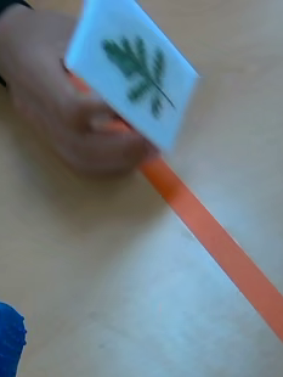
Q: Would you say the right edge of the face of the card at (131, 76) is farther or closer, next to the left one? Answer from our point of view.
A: Farther
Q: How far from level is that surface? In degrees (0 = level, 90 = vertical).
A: 61°
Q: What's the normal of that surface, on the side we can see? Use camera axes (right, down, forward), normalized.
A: (0.68, 0.03, -0.74)
